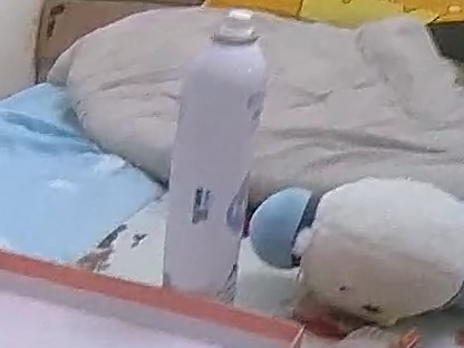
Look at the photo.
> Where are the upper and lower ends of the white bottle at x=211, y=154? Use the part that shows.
x=238, y=10 and x=197, y=301
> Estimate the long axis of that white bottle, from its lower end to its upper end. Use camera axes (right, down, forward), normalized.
[0.07, -0.95, -0.29]
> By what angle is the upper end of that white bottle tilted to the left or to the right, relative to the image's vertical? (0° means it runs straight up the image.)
To the right by 8 degrees.
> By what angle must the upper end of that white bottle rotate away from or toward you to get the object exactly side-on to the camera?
Turn it away from me by 16 degrees.
